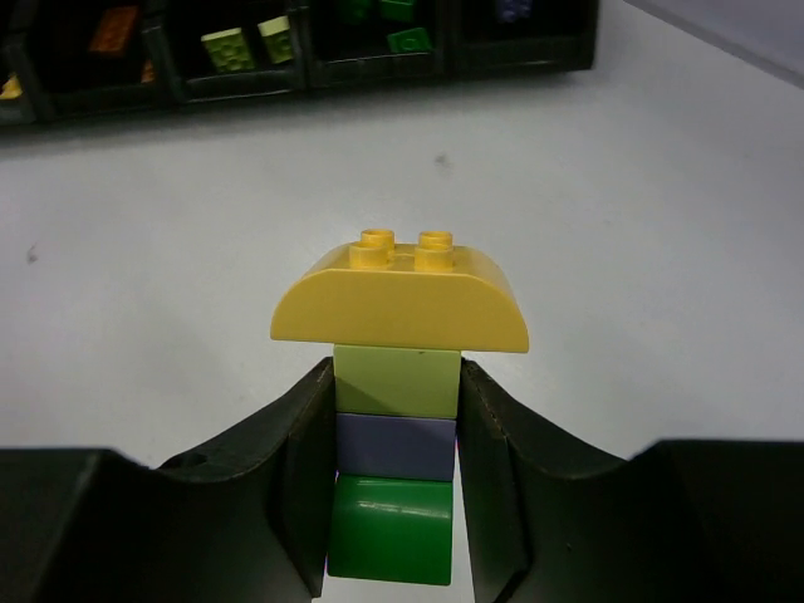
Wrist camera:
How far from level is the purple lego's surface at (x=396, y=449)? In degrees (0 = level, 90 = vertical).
37 degrees
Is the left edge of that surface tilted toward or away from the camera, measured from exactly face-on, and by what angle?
away by 3 degrees
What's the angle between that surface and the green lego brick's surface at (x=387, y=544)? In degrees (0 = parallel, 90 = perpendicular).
16 degrees
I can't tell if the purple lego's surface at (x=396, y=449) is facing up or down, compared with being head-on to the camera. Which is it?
down
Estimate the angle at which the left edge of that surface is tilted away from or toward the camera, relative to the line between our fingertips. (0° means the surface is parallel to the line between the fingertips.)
away by 2 degrees
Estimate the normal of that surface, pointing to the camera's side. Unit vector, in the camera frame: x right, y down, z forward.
x=-0.04, y=0.24, z=-0.97
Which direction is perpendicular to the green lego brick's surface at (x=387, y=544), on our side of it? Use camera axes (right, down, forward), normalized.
x=-0.06, y=-0.04, z=-1.00
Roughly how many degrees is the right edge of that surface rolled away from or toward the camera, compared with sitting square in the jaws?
toward by 3 degrees
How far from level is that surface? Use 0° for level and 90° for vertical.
21 degrees
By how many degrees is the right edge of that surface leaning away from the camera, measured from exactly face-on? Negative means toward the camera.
-6
